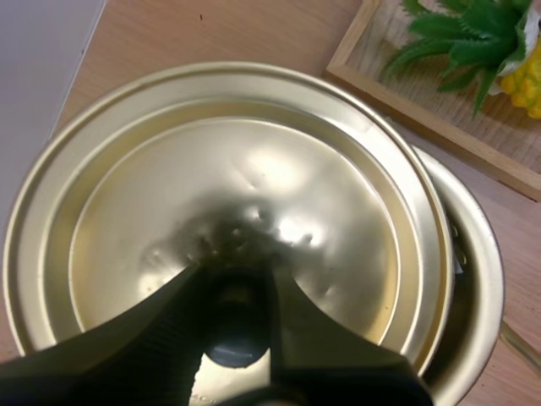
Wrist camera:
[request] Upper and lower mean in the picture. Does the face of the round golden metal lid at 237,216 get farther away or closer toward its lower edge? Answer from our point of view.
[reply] Farther away.
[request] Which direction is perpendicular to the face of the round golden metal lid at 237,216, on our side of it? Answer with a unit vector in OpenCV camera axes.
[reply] [0.00, 0.10, -0.99]
